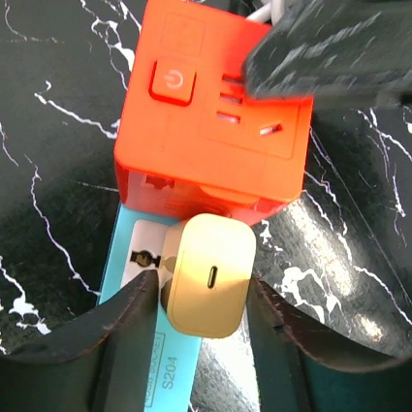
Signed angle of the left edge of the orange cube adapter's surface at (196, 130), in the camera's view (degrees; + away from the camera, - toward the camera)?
-9
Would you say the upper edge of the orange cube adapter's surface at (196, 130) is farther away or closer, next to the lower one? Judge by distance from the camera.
Farther away
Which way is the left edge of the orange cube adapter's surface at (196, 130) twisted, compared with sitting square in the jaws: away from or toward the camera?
Toward the camera
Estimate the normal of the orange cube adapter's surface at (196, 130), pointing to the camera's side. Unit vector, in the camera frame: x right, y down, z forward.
(0.17, -0.18, -0.97)
